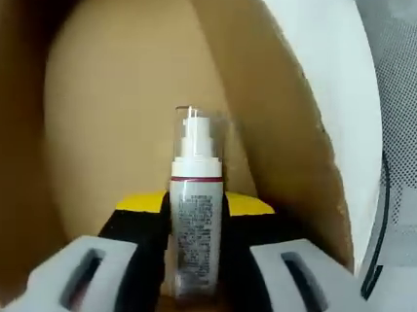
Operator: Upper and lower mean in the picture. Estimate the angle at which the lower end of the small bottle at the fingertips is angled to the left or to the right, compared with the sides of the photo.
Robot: 1 degree left
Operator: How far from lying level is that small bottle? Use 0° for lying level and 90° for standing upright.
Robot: 11 degrees
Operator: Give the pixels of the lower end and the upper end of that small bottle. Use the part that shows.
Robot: (x=195, y=299) and (x=197, y=106)
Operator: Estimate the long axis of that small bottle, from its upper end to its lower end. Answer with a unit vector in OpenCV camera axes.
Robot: [0.01, 0.97, -0.22]
